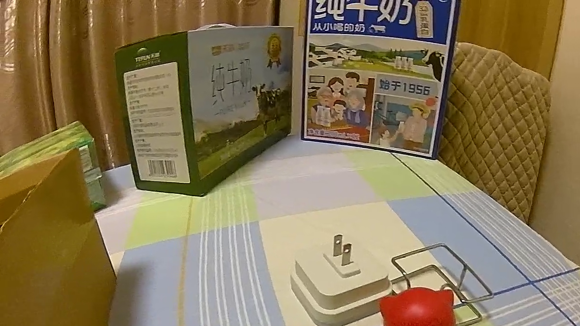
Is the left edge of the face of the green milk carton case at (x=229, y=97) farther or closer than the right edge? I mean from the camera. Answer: closer
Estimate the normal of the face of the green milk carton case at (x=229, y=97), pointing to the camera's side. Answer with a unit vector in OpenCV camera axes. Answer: [0.91, 0.12, -0.39]
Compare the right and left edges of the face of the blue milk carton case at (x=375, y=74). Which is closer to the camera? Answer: right
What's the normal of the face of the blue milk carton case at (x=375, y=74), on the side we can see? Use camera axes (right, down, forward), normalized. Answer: [-0.42, 0.33, -0.85]
